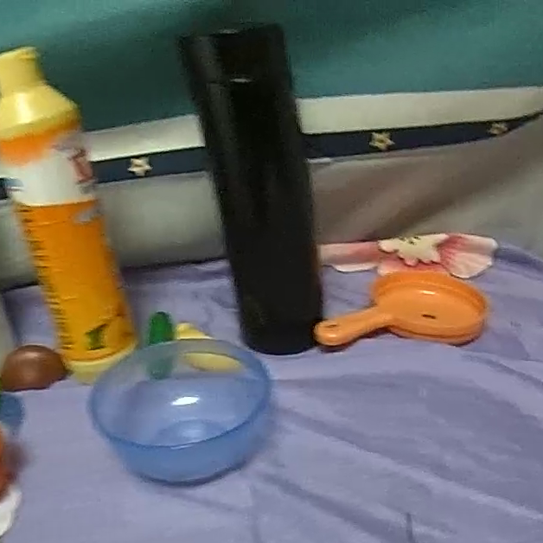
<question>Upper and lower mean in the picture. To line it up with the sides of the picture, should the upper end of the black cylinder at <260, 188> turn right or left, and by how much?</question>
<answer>turn it right by 11 degrees</answer>
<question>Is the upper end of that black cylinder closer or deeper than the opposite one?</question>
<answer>closer</answer>
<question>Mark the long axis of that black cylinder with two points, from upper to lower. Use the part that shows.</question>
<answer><223, 29> and <286, 353></answer>
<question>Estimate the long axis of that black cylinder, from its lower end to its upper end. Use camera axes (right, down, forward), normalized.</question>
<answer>(-0.12, -0.91, -0.40)</answer>
